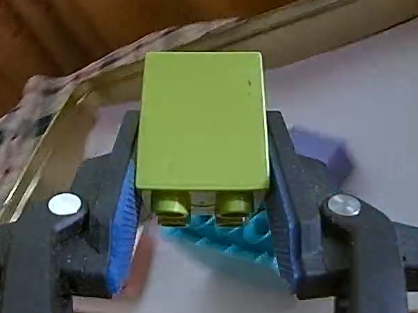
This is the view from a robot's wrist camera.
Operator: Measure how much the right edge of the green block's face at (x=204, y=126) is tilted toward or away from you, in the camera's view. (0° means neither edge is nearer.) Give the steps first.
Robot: Normal (right, down, forward): (-0.03, -0.29, -0.96)
Result: 3 degrees toward me
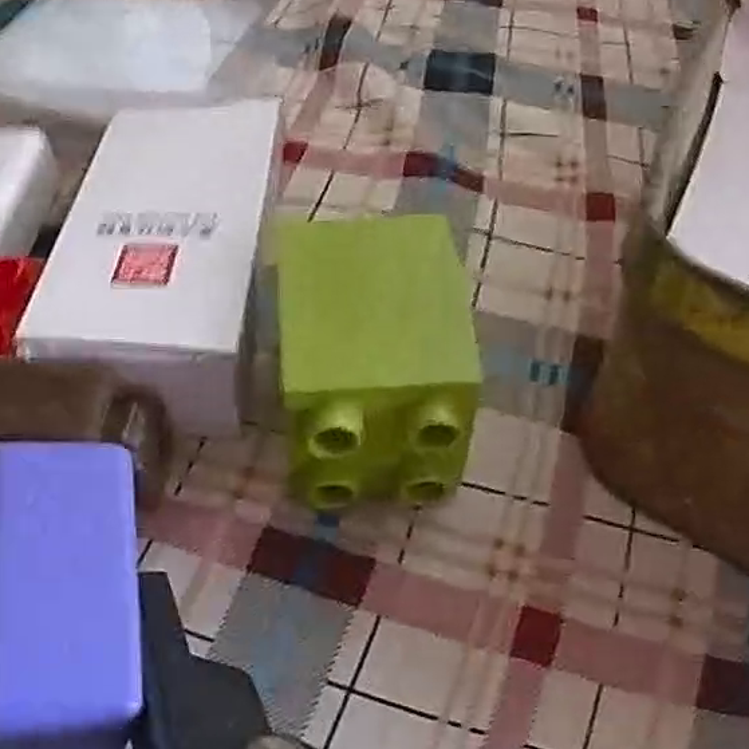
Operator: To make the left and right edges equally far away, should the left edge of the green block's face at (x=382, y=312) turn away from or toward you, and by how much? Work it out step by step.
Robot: Normal (right, down, forward): (0.03, -0.62, -0.78)
Result: turn it 2 degrees away from me
